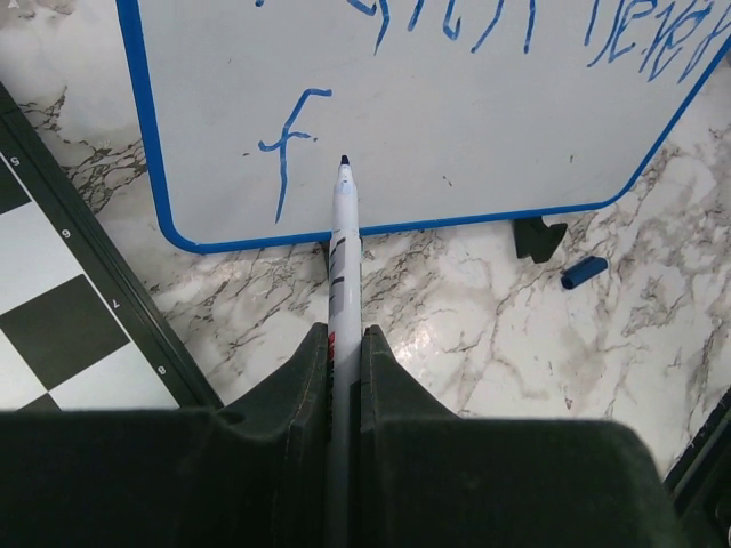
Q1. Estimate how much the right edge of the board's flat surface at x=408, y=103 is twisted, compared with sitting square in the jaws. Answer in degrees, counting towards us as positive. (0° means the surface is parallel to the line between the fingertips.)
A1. -20

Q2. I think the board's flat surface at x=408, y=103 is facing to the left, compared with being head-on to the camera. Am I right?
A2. No

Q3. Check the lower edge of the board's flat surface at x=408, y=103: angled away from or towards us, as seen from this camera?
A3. Away

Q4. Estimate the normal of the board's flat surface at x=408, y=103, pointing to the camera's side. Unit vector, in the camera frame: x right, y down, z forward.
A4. x=0.35, y=0.69, z=-0.63

